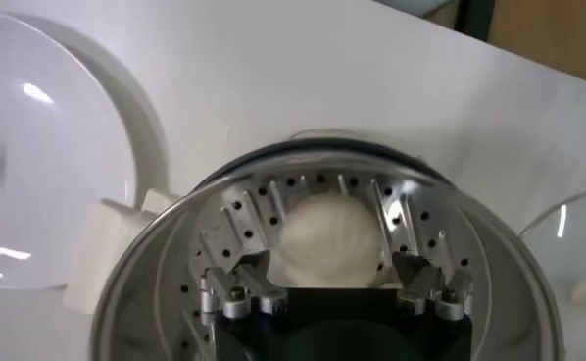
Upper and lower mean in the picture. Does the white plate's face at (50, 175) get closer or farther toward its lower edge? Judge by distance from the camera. Farther
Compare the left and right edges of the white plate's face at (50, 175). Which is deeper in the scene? The left edge
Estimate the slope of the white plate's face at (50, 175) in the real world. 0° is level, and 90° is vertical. 3 deg
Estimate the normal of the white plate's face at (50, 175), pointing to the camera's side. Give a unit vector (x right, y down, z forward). (-0.10, 0.24, -0.97)
